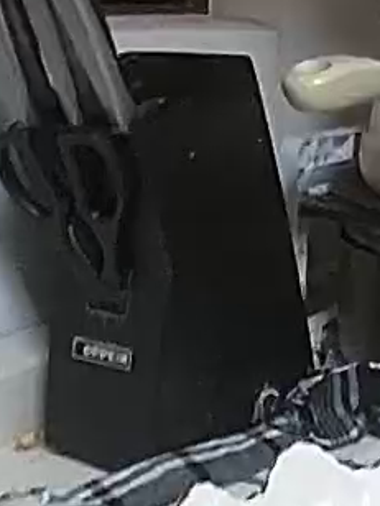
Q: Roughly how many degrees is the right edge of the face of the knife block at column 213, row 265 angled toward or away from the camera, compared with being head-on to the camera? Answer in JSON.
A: {"direction": "away", "degrees": 52}
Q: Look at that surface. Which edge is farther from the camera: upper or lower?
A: Lower
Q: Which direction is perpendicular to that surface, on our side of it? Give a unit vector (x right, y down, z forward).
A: (0.76, 0.15, -0.63)
